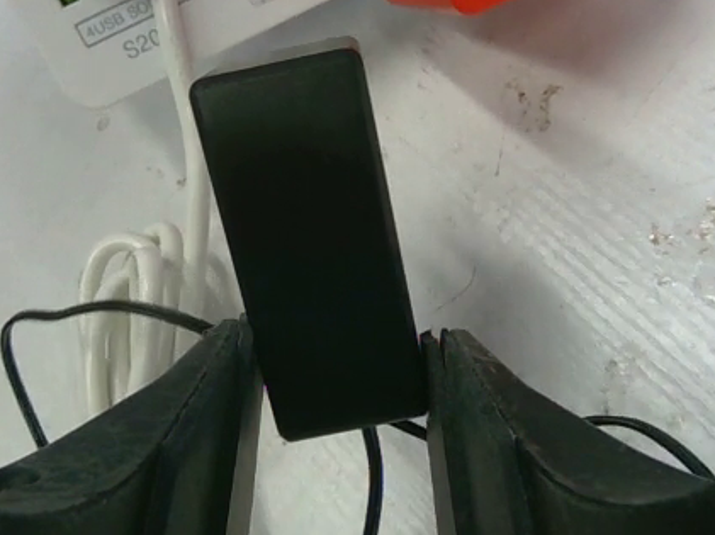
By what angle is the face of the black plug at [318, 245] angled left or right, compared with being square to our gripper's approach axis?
0°
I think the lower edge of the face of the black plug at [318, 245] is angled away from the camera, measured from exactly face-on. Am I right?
Yes
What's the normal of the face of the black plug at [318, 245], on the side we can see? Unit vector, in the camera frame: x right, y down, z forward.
[0.00, 0.29, -0.96]
